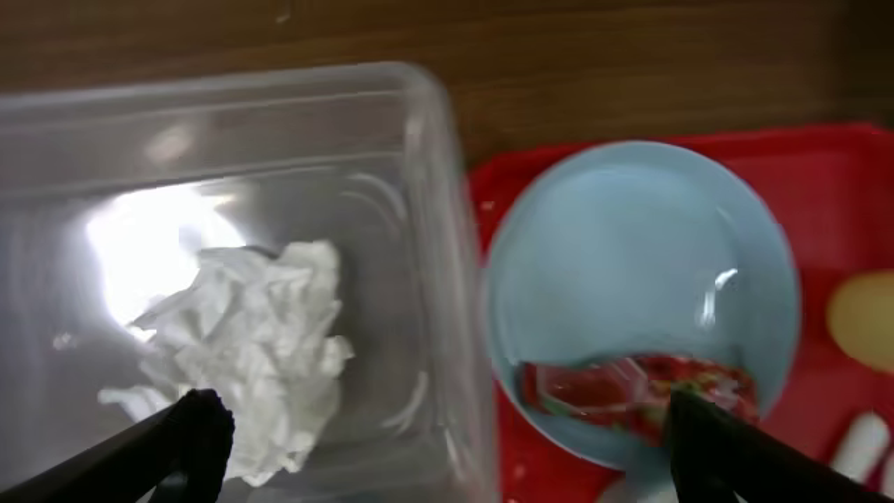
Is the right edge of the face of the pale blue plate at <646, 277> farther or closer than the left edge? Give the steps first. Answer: Normal (right, down, forward): (0.07, -0.03, -1.00)
Result: Farther
